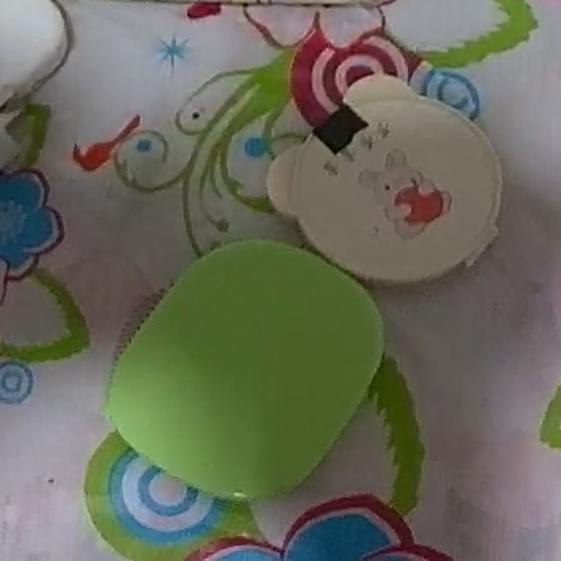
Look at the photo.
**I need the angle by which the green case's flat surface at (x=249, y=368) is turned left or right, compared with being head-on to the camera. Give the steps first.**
Normal (right, down, forward): (-0.04, -0.24, -0.97)
Result: left by 4 deg

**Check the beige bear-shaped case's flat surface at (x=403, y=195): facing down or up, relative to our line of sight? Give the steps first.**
Normal (right, down, forward): (-0.04, -0.23, -0.97)
Result: up

